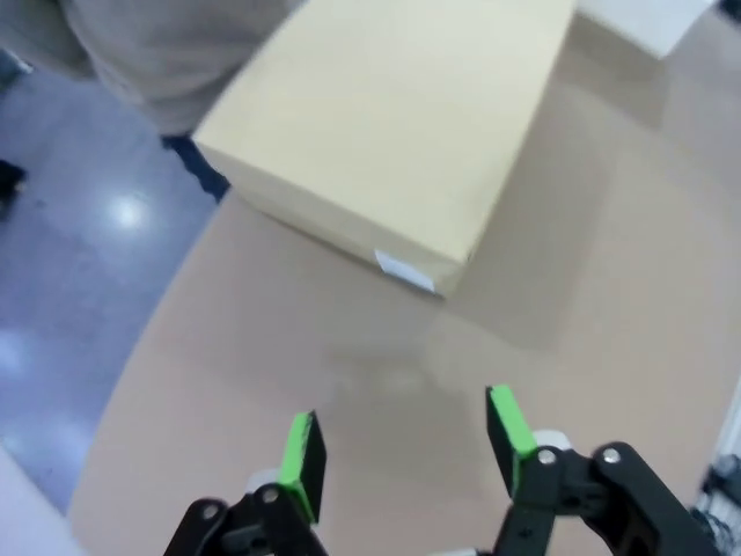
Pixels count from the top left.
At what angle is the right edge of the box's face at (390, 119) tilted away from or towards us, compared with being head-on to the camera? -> towards by 1 degree
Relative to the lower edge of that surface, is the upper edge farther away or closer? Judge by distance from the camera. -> farther away
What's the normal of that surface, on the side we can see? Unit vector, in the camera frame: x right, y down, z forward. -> (-0.06, -0.23, -0.97)
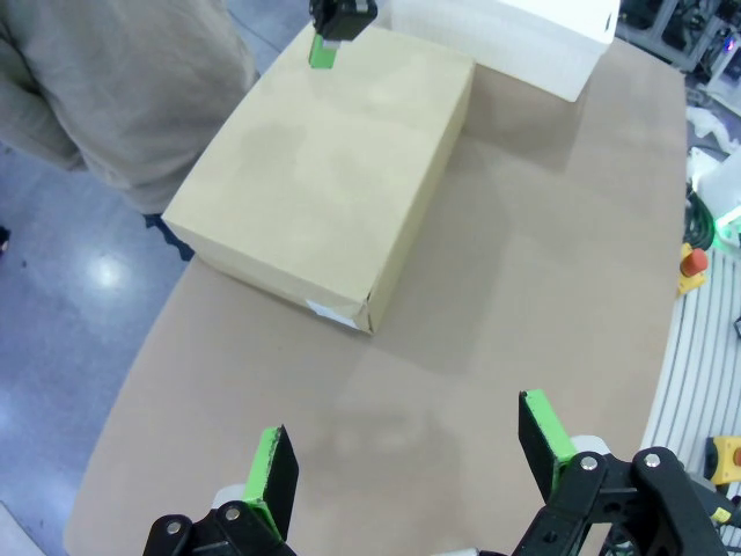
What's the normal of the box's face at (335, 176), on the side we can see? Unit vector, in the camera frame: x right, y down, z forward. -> (-0.02, -0.33, -0.94)
